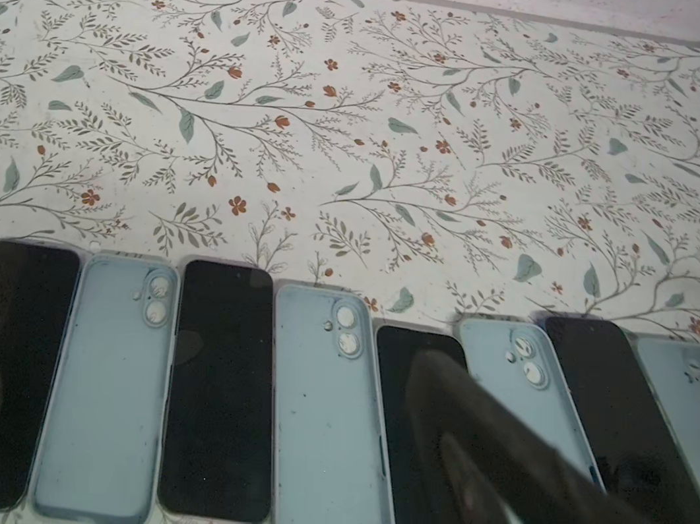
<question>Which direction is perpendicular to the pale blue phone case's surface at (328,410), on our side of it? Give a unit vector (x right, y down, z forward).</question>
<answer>[0.39, -0.37, -0.84]</answer>
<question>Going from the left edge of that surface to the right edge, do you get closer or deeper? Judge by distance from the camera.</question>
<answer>Deeper.</answer>
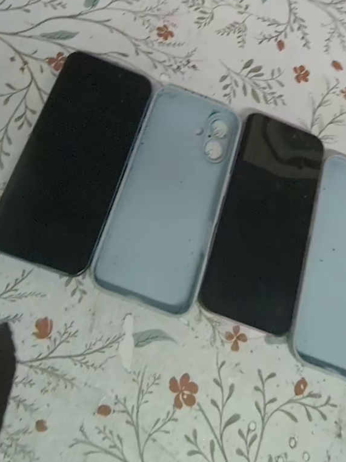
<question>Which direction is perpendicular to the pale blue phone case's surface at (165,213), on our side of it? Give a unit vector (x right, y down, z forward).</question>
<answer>[0.16, -0.09, -0.98]</answer>
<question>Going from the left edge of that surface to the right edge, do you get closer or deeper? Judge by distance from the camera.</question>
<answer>Deeper.</answer>
